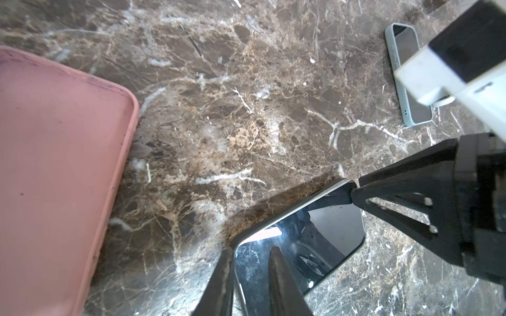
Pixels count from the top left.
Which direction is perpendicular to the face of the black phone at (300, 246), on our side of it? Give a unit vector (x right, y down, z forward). (0.44, -0.09, -0.89)
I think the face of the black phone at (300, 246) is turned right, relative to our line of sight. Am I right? Yes.
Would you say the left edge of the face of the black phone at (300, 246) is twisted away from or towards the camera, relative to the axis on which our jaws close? Towards.
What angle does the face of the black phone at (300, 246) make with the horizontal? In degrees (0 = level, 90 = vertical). 1°.
